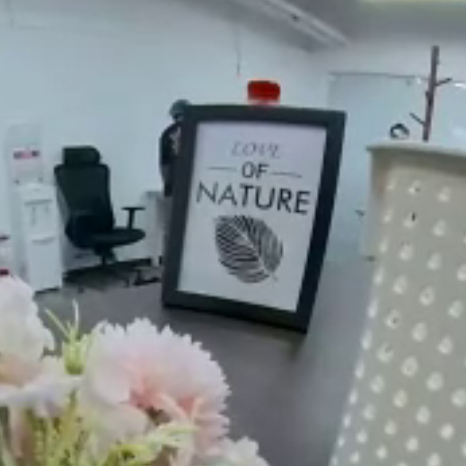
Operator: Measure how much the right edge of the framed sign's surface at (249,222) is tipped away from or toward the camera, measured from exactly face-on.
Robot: toward by 13 degrees
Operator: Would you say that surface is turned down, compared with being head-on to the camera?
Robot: no
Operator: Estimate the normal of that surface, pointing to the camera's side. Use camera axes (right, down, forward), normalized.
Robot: (-0.25, -0.15, -0.96)
